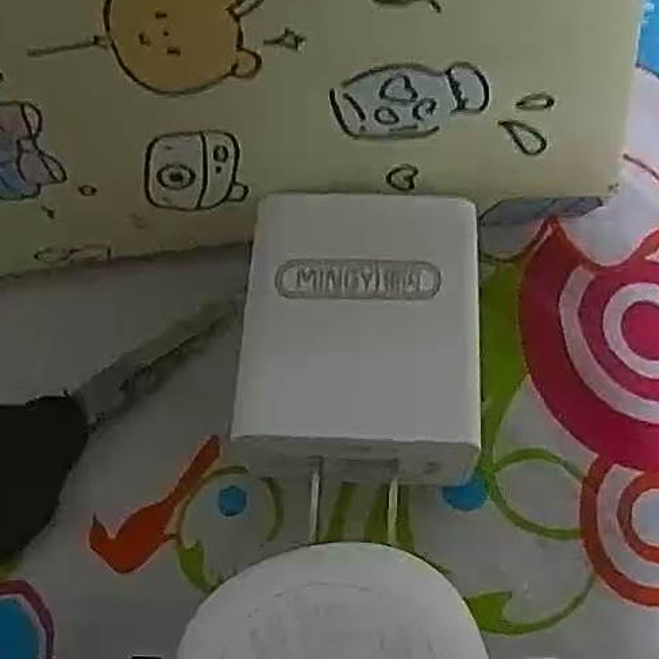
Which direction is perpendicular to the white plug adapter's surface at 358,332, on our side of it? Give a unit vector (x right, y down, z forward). [-0.06, -0.41, -0.91]
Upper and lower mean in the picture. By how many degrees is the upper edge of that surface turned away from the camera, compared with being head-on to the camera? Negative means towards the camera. 24
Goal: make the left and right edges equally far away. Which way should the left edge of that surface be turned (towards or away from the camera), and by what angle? turn it 2° towards the camera
